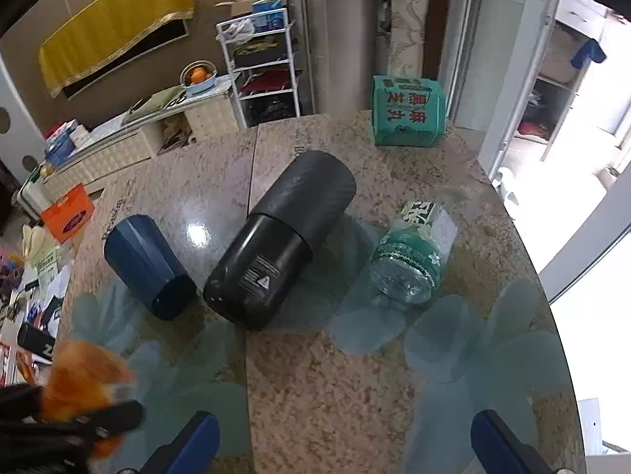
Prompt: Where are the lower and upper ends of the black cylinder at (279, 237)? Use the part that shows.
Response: (230, 320) and (335, 157)

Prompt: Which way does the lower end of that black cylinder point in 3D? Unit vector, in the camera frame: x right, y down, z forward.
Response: x=-0.46, y=0.78, z=-0.43

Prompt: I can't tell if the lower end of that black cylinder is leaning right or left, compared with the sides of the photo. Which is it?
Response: left

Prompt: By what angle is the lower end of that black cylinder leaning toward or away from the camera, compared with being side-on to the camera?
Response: 25° toward

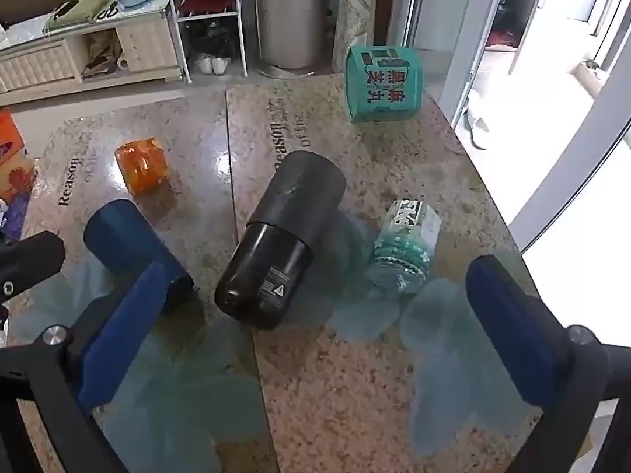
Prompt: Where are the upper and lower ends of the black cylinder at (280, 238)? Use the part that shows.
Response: (323, 157) and (237, 319)

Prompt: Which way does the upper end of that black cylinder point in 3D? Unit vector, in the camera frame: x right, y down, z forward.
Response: x=0.40, y=-0.83, z=0.38

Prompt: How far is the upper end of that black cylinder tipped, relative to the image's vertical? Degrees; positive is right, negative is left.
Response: 28

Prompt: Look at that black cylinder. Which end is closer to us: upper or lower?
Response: lower

